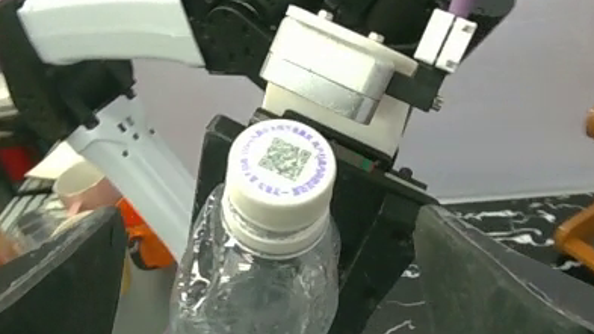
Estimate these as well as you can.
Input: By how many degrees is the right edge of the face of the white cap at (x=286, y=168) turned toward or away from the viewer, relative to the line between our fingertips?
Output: 6° away from the viewer.
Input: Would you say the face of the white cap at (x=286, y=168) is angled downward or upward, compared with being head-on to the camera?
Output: Upward.
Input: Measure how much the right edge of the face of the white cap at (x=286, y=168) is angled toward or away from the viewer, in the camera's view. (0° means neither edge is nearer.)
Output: 8° away from the viewer.
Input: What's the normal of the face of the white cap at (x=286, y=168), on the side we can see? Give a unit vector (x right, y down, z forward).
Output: [0.13, -0.56, -0.82]
